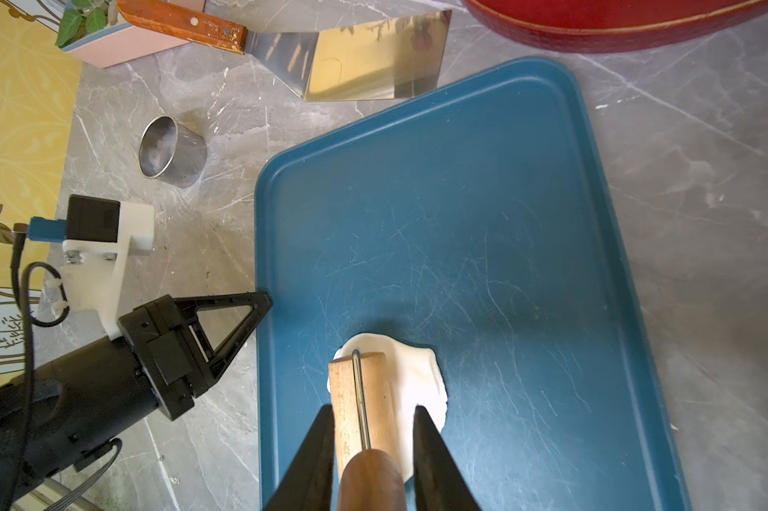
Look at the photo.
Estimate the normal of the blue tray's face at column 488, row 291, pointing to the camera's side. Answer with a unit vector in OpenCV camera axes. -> x=-0.34, y=-0.16, z=-0.93
